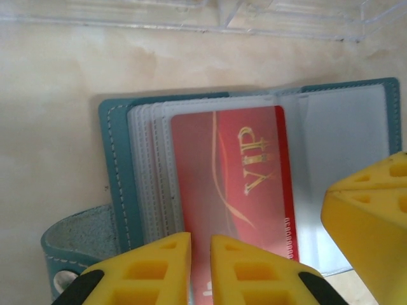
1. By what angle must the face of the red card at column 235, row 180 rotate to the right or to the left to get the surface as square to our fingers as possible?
turn it 20 degrees left
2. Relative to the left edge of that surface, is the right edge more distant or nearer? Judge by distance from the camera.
more distant
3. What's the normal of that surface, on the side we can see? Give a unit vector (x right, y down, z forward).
[0.32, 0.00, -0.95]
